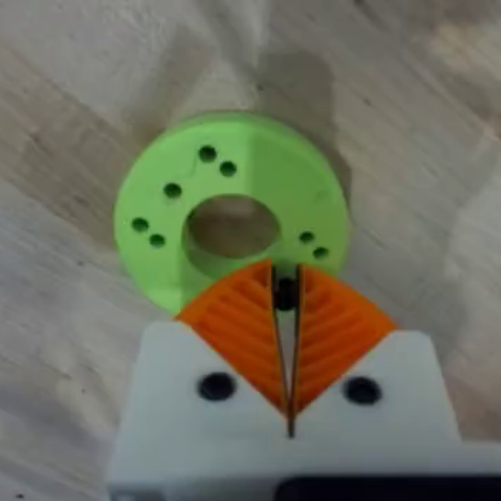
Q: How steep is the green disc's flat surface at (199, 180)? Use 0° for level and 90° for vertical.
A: 0 degrees.
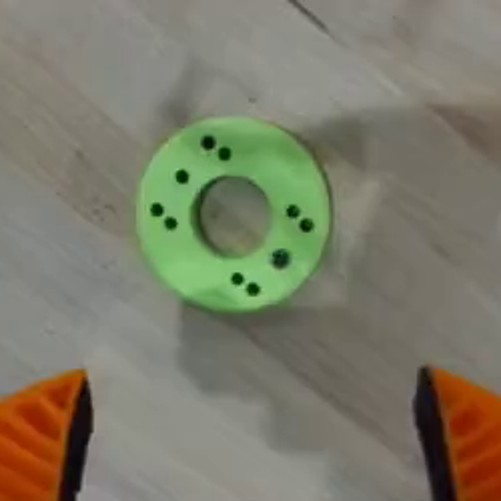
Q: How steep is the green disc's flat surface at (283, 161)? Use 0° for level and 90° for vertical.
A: 0 degrees.
